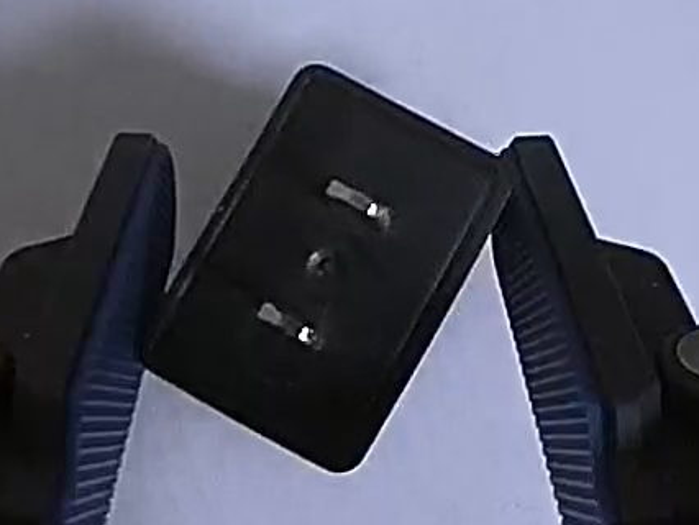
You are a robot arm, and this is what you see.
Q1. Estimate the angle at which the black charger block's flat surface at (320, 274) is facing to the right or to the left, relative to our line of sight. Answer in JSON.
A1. {"direction": "left", "degrees": 2}

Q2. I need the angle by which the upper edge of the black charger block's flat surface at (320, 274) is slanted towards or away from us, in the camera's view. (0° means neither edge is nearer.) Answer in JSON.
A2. {"direction": "towards", "degrees": 3}

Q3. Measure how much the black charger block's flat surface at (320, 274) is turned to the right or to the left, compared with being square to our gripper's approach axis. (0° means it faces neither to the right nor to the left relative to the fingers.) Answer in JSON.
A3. {"direction": "left", "degrees": 3}

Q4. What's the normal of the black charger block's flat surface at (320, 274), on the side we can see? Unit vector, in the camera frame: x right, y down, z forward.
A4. [-0.01, 0.05, -1.00]

